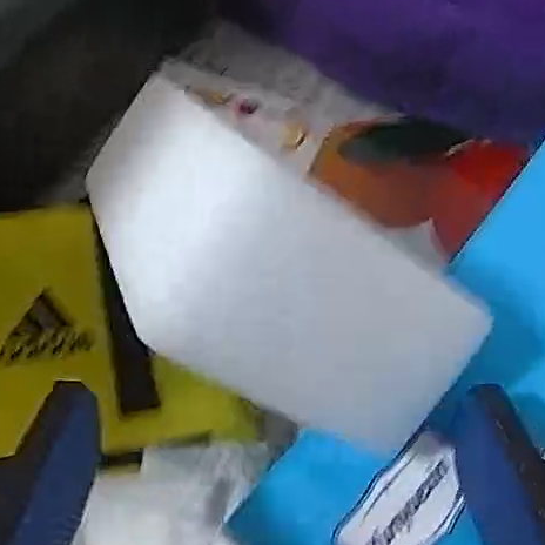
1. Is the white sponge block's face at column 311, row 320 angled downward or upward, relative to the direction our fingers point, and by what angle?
Down by 1 degree
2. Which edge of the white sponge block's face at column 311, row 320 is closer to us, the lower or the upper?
Upper
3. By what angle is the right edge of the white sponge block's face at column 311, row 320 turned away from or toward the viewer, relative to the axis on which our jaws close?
Away by 7 degrees
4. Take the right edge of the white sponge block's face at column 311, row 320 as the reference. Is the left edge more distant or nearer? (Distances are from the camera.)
Nearer
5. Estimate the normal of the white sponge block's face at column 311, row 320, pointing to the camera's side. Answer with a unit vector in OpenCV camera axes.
x=0.13, y=0.35, z=-0.93
